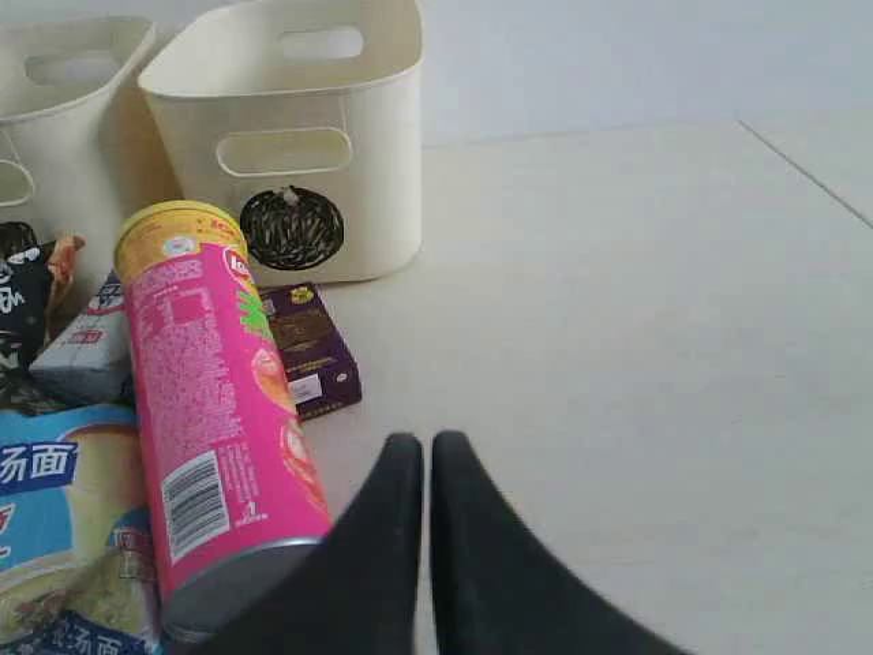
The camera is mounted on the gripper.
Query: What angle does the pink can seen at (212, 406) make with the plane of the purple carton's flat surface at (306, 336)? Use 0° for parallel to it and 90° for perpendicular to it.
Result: 5 degrees
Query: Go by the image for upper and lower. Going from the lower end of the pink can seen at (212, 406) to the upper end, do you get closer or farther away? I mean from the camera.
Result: farther away
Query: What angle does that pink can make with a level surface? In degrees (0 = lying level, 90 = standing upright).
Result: 8 degrees
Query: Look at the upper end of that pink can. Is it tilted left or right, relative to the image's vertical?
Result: left
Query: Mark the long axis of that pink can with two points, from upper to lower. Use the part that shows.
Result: (170, 202) and (254, 623)
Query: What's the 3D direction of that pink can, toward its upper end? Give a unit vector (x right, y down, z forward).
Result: [-0.38, -0.66, 0.65]
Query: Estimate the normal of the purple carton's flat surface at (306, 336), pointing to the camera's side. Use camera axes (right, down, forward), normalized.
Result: [-0.10, -0.74, -0.66]
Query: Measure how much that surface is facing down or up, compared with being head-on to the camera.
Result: 49 degrees up
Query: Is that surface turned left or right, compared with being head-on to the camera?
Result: left
